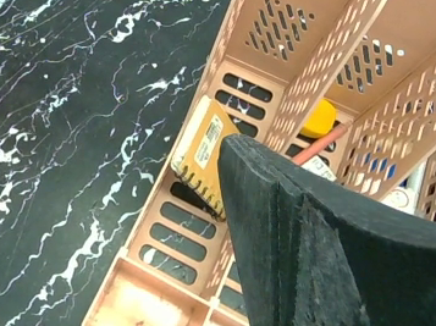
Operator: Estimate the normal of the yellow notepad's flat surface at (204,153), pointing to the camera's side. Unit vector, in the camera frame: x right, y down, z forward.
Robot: (0.81, 0.12, -0.58)
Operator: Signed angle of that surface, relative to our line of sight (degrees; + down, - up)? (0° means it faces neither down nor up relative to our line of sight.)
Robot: 10
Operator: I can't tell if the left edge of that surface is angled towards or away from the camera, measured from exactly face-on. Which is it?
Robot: Towards
